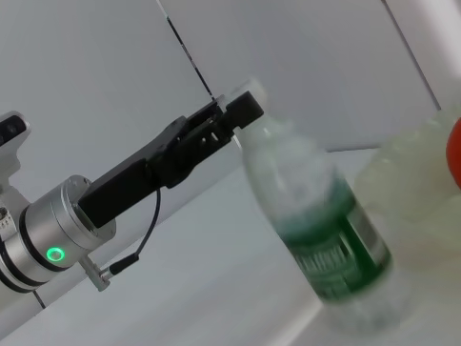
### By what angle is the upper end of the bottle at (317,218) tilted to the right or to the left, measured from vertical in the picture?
to the left by 30°

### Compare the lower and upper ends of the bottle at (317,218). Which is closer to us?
the upper end

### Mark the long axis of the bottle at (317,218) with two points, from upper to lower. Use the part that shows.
(259,117) and (383,331)

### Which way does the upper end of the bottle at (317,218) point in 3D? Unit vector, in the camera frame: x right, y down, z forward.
x=-0.49, y=-0.86, z=-0.12

